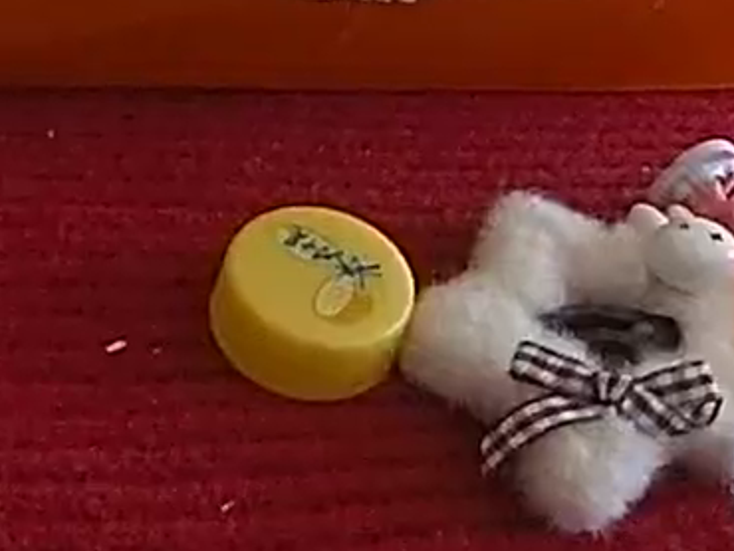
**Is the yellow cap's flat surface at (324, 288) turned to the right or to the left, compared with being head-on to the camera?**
Right.

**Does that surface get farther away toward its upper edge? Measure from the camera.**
Yes.

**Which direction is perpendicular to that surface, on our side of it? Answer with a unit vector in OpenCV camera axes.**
[0.28, -0.65, -0.71]

